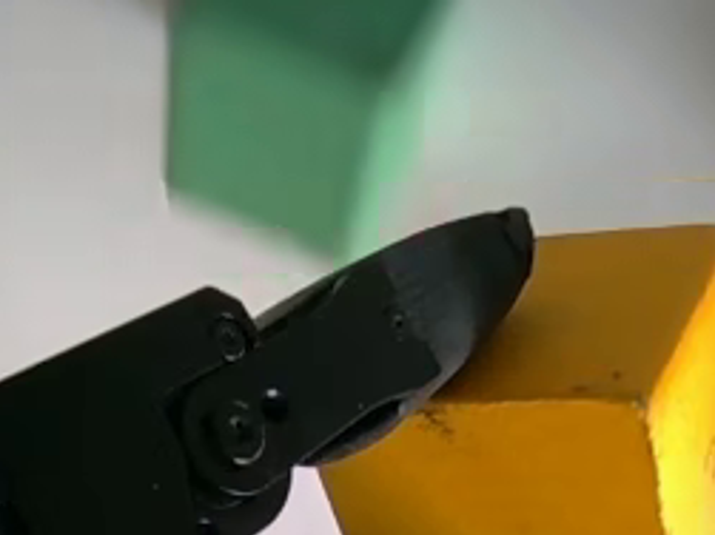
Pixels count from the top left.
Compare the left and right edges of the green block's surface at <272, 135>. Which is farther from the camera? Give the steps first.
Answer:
Normal (right, down, forward): [-0.36, 0.60, -0.72]
Result: left
